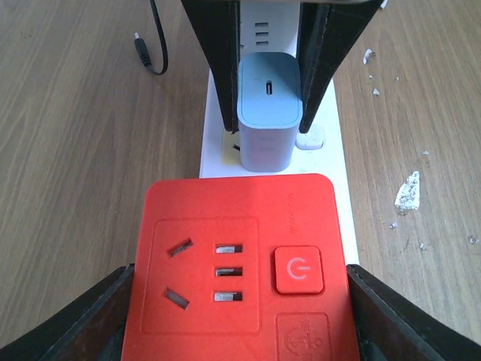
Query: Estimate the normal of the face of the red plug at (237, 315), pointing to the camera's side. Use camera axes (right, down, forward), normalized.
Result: (-0.09, -0.42, -0.90)
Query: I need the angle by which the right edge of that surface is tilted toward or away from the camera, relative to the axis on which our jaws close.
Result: 5° toward.
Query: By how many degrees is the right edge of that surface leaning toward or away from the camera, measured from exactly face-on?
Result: 5° toward.
